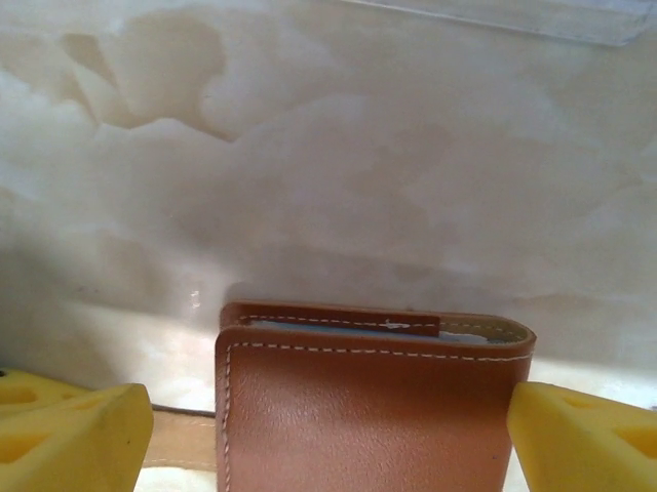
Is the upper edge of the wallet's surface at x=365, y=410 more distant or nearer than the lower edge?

nearer

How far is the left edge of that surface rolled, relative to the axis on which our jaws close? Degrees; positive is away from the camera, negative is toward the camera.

3

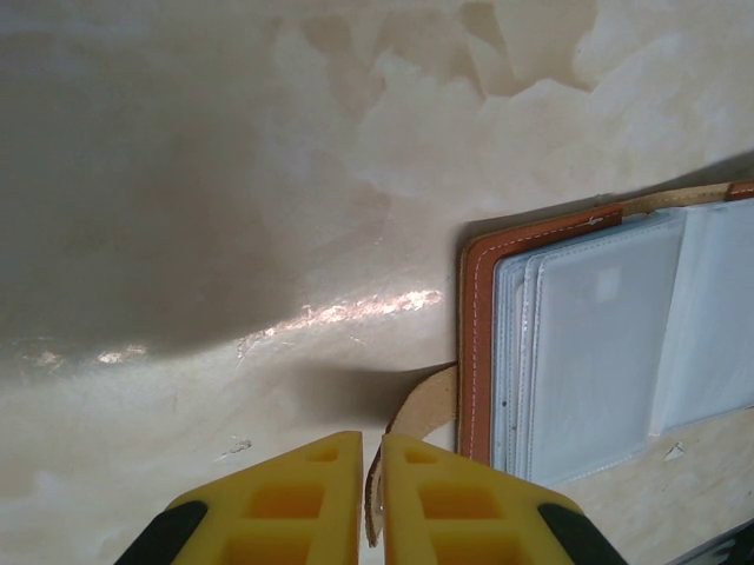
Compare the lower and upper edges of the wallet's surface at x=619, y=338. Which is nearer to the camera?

upper

